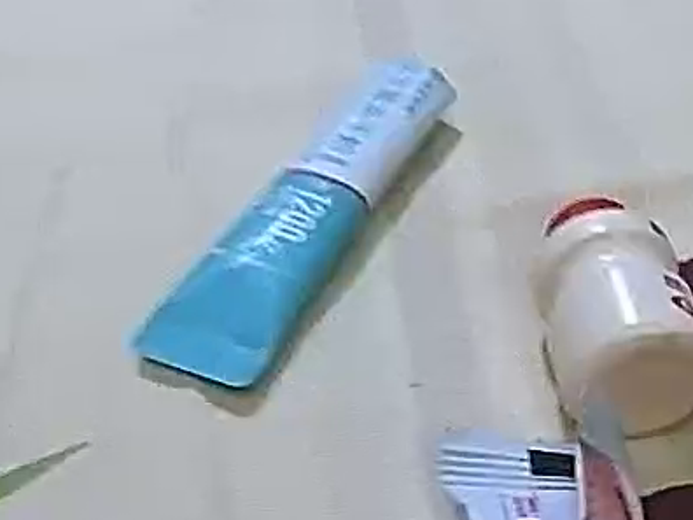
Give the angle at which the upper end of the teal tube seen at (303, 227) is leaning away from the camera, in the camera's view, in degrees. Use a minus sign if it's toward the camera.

39

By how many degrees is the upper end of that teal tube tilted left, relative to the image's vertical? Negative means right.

-39

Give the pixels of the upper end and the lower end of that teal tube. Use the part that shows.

(435, 66) and (174, 391)

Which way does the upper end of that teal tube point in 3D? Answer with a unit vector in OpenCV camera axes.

x=0.47, y=-0.64, z=0.61

